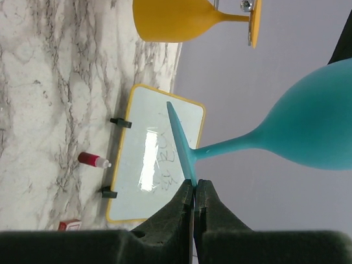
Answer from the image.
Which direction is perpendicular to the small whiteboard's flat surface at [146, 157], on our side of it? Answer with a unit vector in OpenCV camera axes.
[0.60, 0.14, -0.79]

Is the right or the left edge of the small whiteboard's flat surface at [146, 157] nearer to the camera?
The left edge.

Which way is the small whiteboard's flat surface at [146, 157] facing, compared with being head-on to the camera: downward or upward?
Downward.

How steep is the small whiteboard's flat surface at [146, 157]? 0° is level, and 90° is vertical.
33°.

